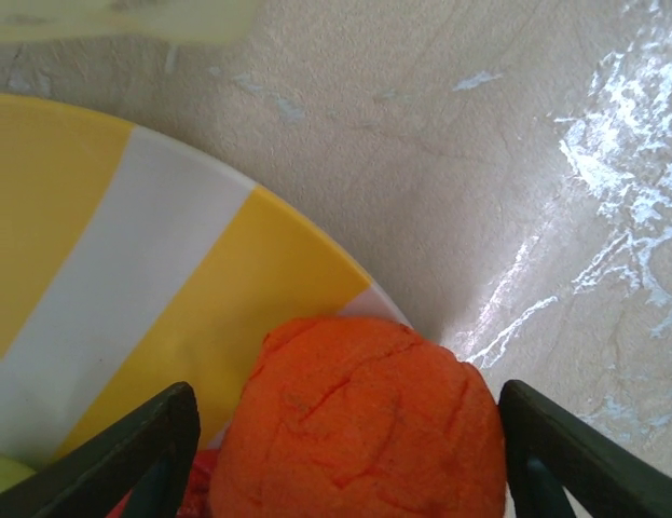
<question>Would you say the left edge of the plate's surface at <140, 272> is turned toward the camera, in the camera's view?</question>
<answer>No</answer>
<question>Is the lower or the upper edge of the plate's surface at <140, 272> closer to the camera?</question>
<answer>Upper</answer>
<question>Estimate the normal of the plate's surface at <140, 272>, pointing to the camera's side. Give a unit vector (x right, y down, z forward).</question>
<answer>x=-0.10, y=0.37, z=-0.92</answer>
